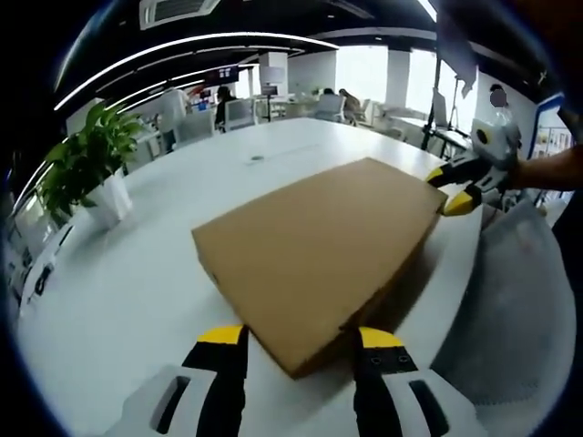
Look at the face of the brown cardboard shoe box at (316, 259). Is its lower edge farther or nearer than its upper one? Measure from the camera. Nearer.
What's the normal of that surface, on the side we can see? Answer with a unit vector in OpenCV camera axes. [-0.03, -0.78, -0.62]
